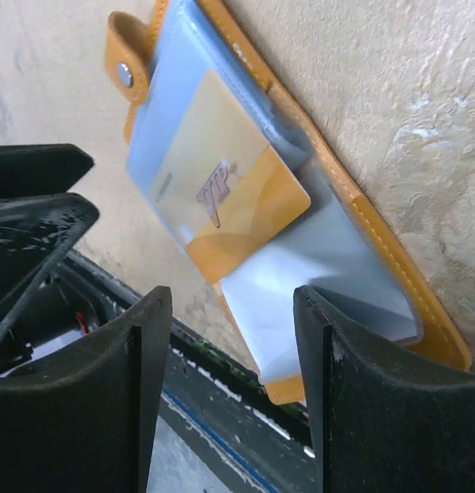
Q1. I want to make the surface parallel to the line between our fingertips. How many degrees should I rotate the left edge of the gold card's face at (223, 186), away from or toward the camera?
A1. Turn it toward the camera by 48 deg.

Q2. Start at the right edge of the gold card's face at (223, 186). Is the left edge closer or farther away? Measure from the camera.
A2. Farther away.

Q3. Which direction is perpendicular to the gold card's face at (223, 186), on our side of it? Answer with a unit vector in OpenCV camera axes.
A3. x=-0.74, y=0.40, z=-0.54

